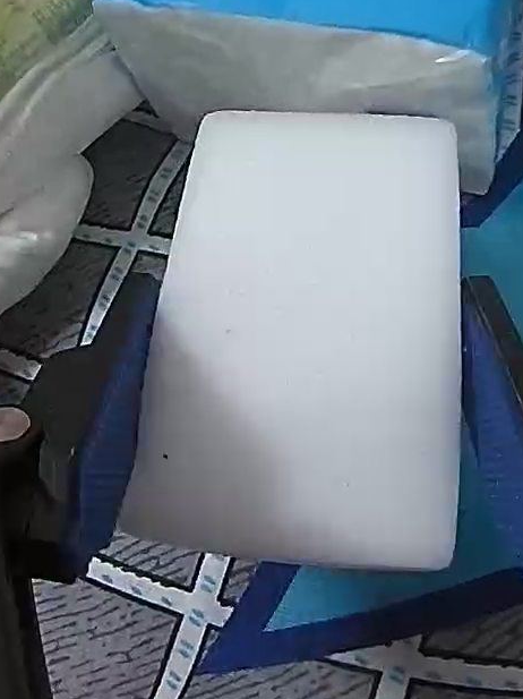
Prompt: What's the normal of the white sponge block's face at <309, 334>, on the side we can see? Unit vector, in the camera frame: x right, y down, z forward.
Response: [-0.12, -0.37, -0.92]

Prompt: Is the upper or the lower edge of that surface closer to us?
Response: Lower

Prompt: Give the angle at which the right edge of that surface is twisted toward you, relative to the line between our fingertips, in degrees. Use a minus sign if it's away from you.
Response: 4

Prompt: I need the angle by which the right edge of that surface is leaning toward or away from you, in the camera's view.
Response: 4° toward

